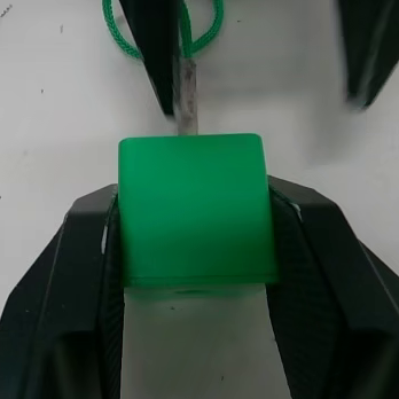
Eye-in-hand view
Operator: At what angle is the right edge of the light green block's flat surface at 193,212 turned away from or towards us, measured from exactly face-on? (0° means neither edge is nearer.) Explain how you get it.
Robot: Normal (right, down, forward): x=0.04, y=-0.27, z=-0.96
Result: Away by 2 degrees.
